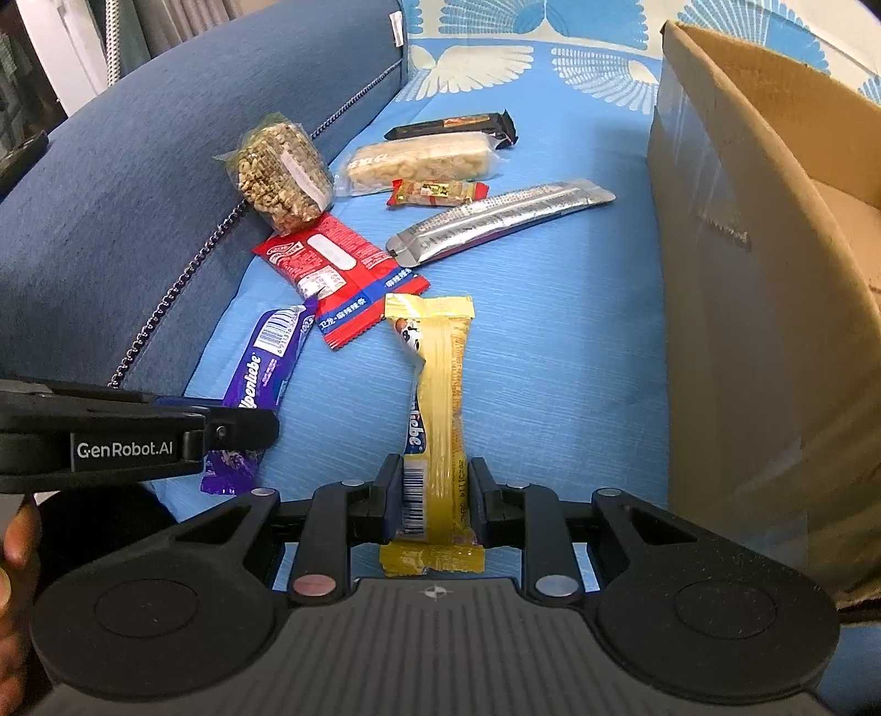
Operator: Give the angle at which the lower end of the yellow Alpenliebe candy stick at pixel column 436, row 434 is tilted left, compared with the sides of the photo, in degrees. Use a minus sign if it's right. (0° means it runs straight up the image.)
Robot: 1
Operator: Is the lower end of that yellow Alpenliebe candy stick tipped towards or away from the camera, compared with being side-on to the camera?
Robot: towards
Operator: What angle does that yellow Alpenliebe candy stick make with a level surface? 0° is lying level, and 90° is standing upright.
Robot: 8°
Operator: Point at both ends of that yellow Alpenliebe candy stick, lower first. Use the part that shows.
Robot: column 434, row 573 and column 438, row 293
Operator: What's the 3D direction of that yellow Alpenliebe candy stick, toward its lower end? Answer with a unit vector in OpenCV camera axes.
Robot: x=-0.01, y=0.91, z=-0.42
